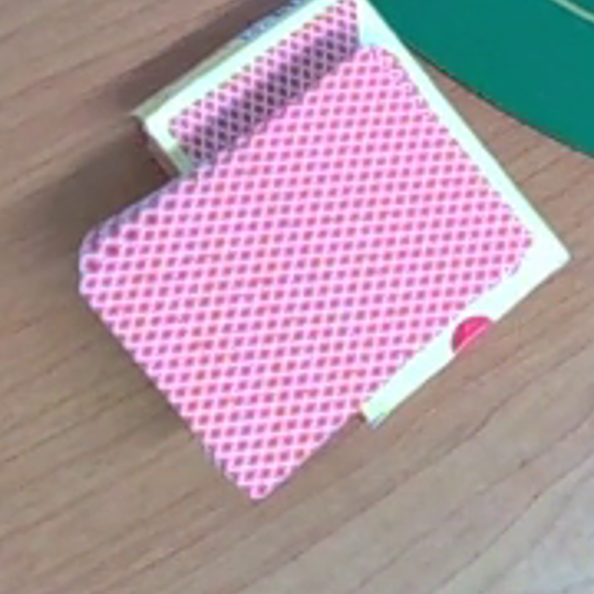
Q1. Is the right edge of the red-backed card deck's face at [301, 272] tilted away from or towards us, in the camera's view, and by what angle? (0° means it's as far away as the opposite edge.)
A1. 7° away from us

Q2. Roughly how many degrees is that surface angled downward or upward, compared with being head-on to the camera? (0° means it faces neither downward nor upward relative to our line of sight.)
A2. 6° upward

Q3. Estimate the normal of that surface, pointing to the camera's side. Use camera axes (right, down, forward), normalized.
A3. (0.12, -0.08, -0.99)

